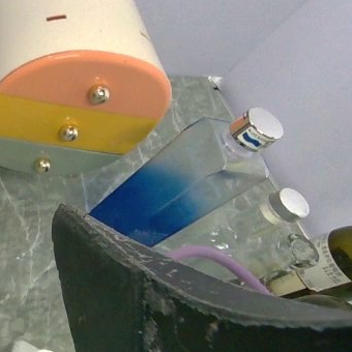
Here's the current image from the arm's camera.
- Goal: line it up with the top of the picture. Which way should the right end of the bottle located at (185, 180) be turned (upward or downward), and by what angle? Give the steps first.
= Ends: right (274, 116); left (108, 236)
Result: Turn it down by 36°.
